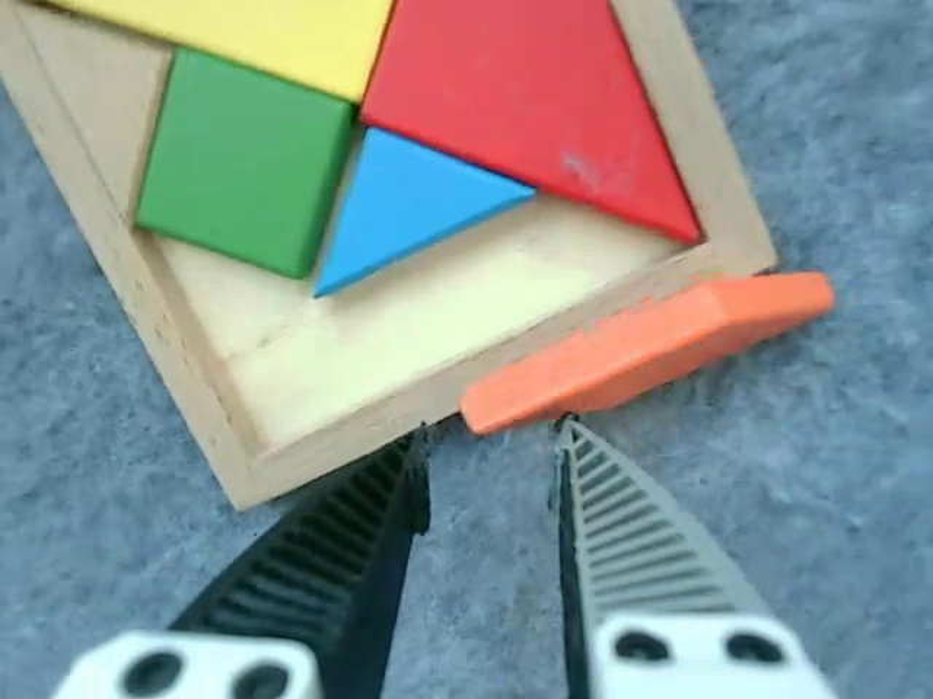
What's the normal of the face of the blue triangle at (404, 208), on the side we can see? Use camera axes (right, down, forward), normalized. (-0.10, 0.18, -0.98)
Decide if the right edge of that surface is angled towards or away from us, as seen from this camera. Towards us.
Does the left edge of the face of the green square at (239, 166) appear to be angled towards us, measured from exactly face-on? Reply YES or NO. NO
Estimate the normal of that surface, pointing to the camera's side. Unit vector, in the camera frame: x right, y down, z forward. (-0.11, 0.18, -0.98)
